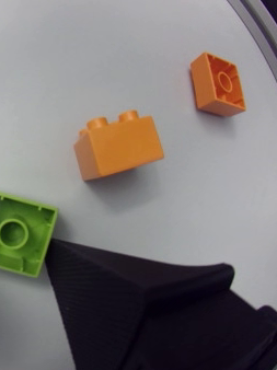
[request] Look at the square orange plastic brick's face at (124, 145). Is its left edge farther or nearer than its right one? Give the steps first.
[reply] Normal (right, down, forward): [0.43, -0.04, -0.90]
Result: nearer
